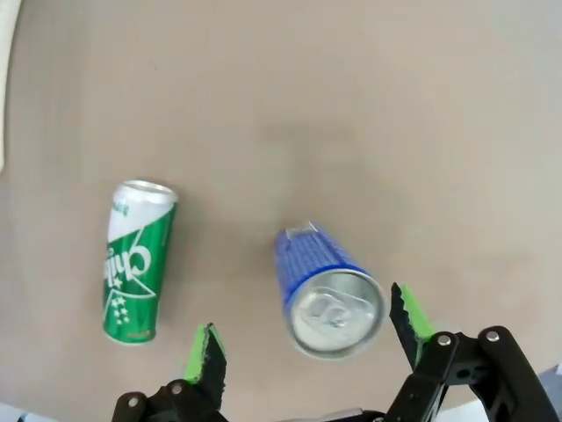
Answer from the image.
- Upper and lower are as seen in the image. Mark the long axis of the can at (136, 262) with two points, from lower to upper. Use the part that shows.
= (130, 344) and (149, 181)
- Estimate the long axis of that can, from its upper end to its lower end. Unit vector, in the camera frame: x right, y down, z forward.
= [-0.24, 0.97, 0.10]
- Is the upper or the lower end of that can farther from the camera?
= the lower end
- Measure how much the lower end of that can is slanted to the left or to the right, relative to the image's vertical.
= to the left by 7 degrees
